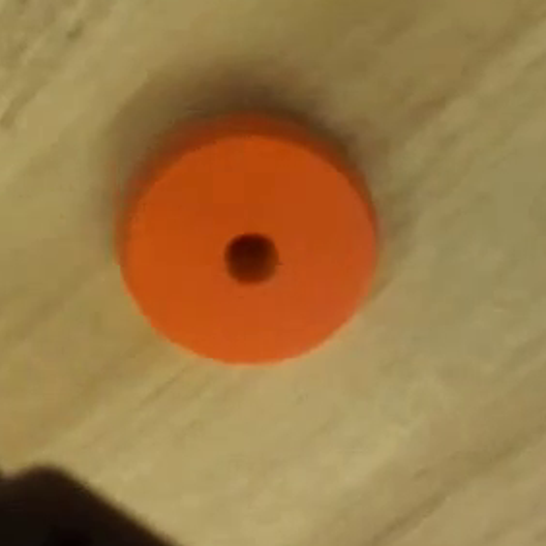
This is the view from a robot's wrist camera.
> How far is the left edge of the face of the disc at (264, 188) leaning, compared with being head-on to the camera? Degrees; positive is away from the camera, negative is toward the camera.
-3
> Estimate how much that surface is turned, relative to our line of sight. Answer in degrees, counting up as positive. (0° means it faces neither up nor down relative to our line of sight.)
-21
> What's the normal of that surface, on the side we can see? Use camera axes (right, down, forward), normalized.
(0.05, 0.42, -0.91)
